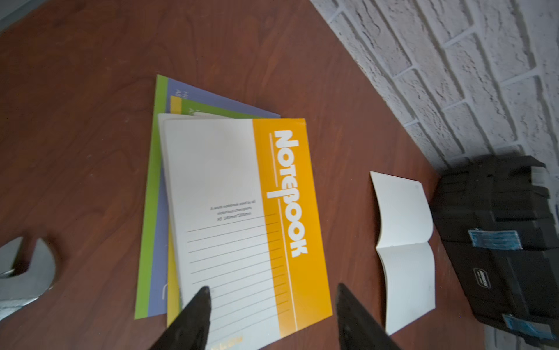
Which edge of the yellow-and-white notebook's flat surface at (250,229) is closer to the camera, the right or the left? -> The left edge.
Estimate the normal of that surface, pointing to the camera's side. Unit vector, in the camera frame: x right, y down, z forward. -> [0.49, -0.13, -0.86]
